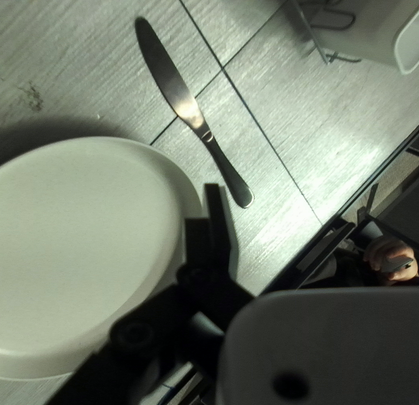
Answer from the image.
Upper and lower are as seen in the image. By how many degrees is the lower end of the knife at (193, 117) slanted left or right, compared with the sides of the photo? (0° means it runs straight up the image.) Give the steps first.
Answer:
Ends: lower (250, 205); upper (132, 22)
Result: 33 deg right.
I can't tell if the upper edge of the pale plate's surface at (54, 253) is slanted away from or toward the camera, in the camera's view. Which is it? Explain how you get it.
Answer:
Normal (right, down, forward): [0.57, 0.45, -0.69]
Result: Toward the camera.
